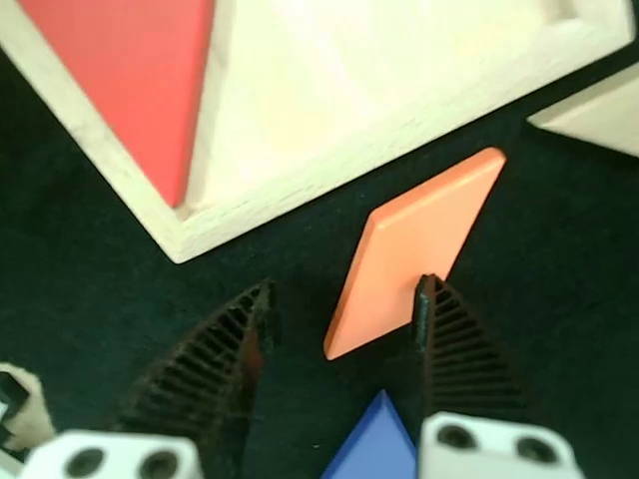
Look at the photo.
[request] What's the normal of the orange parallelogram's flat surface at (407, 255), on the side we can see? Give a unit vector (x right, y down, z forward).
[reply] x=0.13, y=0.53, z=-0.84
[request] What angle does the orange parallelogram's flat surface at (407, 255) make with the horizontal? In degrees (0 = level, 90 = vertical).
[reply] 7°
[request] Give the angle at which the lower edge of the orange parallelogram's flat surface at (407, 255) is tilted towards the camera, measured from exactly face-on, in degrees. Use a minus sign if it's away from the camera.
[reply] -35
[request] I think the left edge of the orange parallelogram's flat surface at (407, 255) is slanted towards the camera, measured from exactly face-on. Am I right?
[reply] yes
